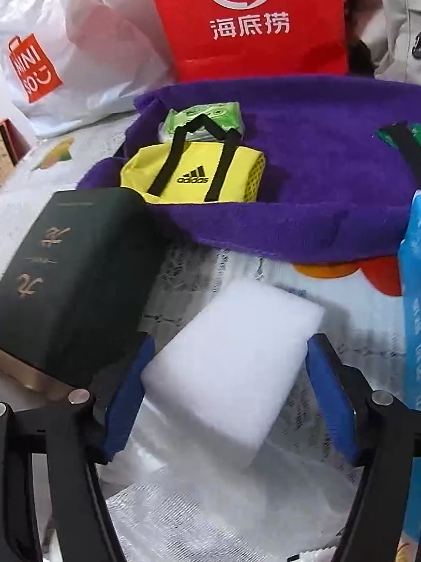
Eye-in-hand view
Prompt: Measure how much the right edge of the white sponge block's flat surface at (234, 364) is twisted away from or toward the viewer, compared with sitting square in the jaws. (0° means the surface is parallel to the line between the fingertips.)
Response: Away from the viewer by 4 deg.

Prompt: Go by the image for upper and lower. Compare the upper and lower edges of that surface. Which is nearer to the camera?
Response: The lower edge.

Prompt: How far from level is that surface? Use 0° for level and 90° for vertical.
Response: 24 deg.

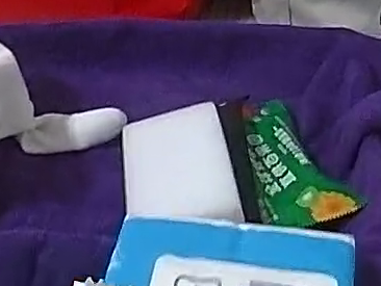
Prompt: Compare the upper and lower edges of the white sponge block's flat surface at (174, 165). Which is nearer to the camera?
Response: The lower edge.

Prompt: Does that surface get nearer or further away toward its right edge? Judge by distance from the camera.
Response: Nearer.

